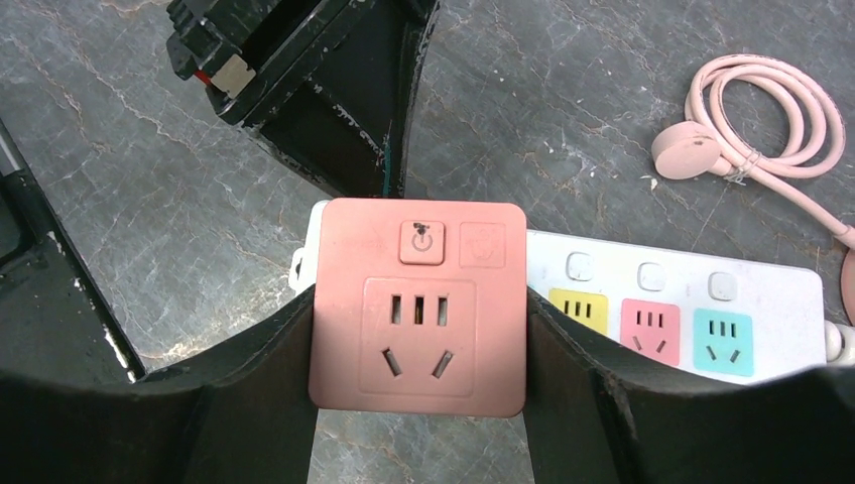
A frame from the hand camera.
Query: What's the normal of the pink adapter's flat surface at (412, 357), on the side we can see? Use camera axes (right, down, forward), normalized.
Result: x=-0.01, y=-0.22, z=-0.98
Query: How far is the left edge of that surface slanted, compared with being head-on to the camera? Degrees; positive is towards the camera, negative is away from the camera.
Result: -3
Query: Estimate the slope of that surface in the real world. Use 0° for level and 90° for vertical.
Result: 4°
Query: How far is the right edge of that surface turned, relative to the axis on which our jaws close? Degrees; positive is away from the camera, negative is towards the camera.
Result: -1
